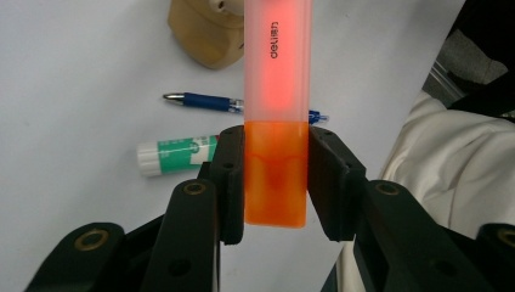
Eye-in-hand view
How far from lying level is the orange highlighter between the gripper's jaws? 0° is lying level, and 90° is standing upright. 17 degrees
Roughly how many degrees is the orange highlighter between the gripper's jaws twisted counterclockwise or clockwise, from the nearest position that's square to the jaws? 2 degrees clockwise
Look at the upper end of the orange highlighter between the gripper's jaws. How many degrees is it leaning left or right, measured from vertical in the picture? 3 degrees right
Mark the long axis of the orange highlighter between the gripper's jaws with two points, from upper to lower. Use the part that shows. <281, 0> and <271, 226>
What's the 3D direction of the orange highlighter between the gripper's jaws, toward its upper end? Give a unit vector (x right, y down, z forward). (0.03, -0.99, -0.15)
